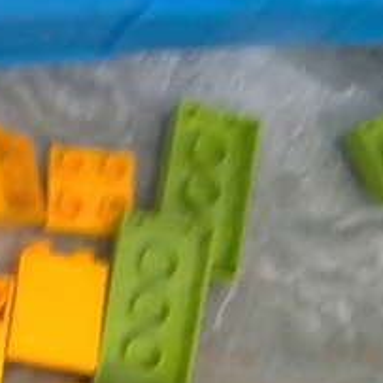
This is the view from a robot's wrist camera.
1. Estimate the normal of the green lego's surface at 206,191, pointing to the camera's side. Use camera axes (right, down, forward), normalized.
[0.45, -0.26, -0.86]
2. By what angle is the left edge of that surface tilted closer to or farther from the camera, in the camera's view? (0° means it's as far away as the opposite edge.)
Closer to the camera by 29°
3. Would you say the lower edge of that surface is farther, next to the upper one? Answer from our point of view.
No
